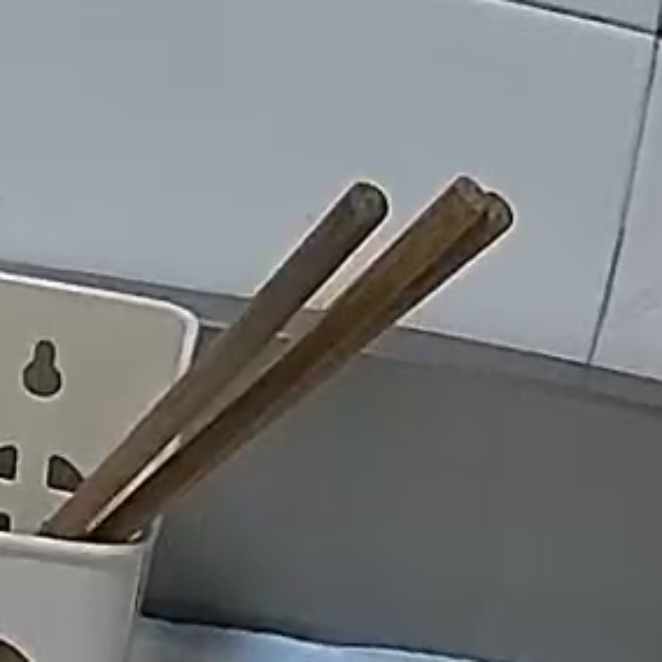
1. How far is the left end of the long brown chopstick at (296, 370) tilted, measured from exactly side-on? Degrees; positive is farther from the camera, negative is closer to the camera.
41
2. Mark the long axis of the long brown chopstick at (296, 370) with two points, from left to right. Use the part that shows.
(90, 546) and (497, 192)
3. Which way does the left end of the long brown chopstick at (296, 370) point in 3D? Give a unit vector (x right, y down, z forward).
[-0.61, 0.52, 0.60]
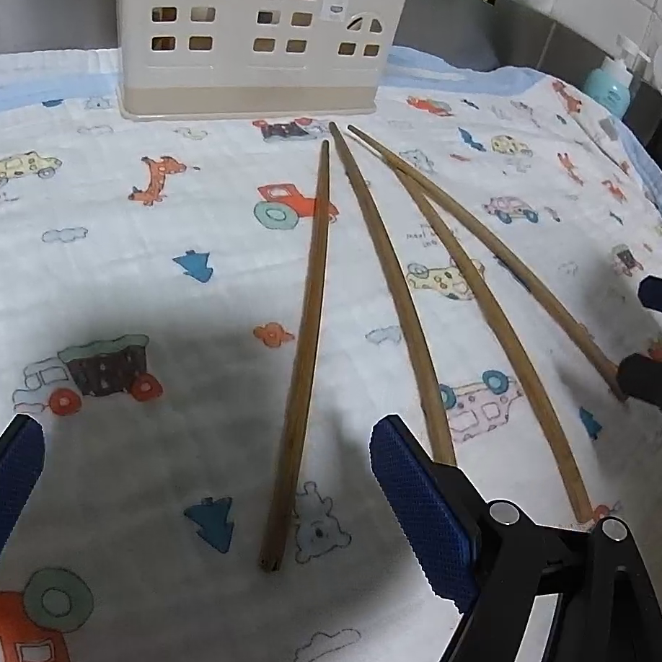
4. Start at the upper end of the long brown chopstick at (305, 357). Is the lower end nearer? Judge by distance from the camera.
Yes
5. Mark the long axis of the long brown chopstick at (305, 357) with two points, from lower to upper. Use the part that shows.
(267, 571) and (326, 140)
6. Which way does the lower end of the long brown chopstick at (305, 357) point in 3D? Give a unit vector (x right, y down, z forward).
[-0.07, 0.81, -0.59]
